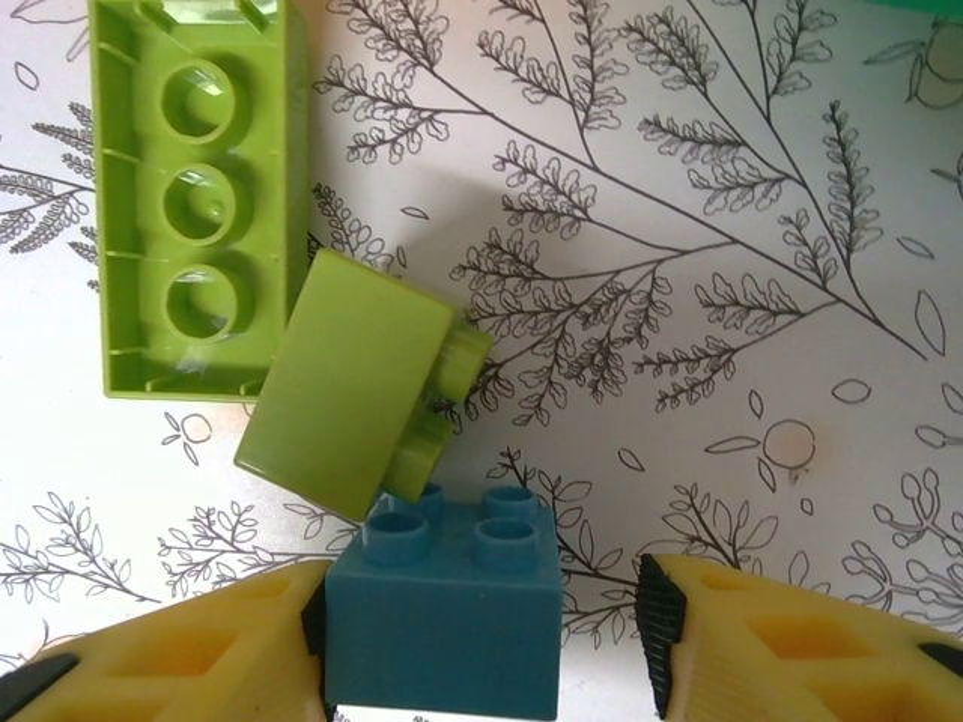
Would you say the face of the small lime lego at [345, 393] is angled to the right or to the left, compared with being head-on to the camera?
left
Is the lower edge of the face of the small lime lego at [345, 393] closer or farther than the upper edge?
farther
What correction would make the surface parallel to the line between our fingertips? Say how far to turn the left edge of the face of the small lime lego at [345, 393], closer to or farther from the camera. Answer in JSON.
{"turn": "closer", "degrees": 4}
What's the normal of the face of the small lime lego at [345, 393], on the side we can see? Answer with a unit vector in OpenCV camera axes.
x=-0.07, y=0.11, z=-0.99
